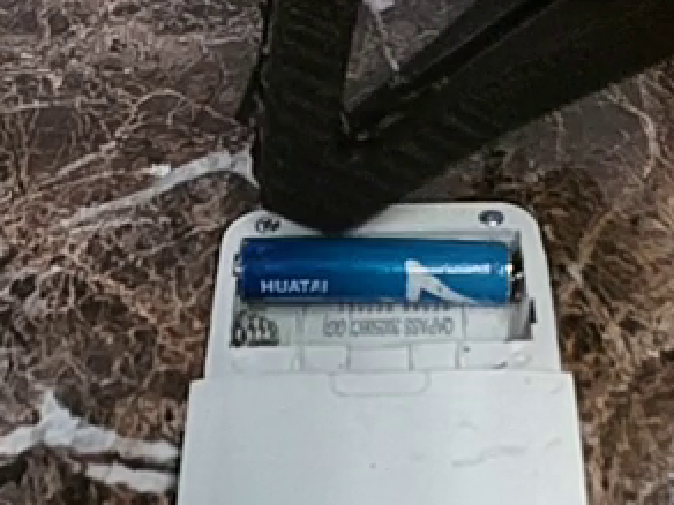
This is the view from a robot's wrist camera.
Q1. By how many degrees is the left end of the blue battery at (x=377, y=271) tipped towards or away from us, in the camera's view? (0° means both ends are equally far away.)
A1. 4 degrees away

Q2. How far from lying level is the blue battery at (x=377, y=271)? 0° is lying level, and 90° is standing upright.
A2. 1 degree

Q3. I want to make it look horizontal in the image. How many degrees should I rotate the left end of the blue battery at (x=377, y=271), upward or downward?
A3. 0 degrees

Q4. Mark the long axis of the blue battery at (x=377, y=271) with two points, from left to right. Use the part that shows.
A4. (x=238, y=272) and (x=516, y=274)

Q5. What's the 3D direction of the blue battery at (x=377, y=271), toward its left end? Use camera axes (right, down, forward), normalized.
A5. x=-0.99, y=0.00, z=0.12

